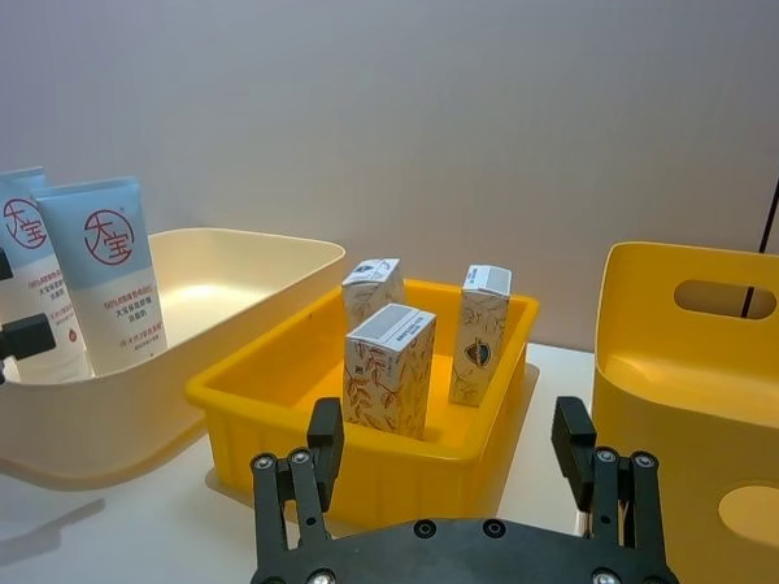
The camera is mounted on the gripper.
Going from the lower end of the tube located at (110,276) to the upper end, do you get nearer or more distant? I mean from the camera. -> nearer
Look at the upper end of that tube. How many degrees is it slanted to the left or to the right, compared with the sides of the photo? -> 15 degrees left
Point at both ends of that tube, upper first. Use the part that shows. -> (85,181) and (134,366)
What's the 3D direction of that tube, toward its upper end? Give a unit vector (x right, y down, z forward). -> (0.00, -0.91, -0.41)
